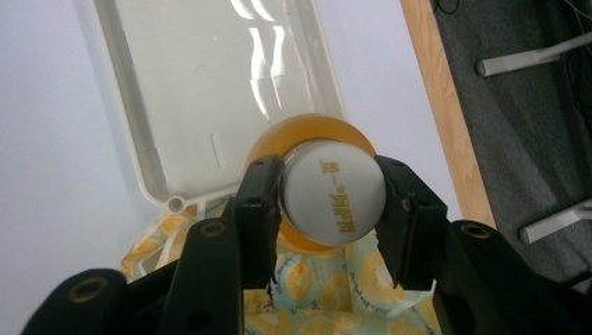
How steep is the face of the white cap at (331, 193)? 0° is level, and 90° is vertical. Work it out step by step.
Normal (right, down, forward): x=0.05, y=-0.06, z=-1.00
Up: x=0.32, y=-0.05, z=-0.95
Result: 15 deg
